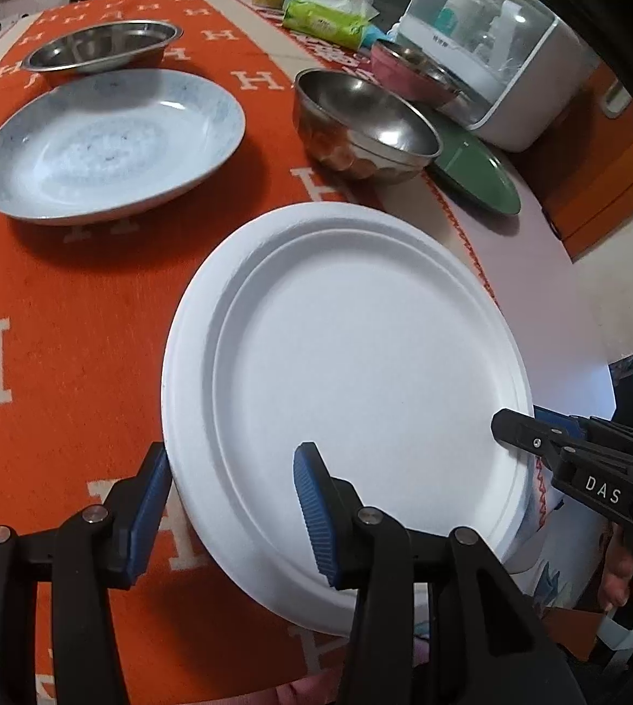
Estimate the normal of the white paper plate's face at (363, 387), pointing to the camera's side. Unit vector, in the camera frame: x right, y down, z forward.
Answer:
x=0.37, y=-0.32, z=-0.87
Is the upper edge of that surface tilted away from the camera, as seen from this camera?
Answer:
yes
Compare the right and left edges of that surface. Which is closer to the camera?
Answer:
left
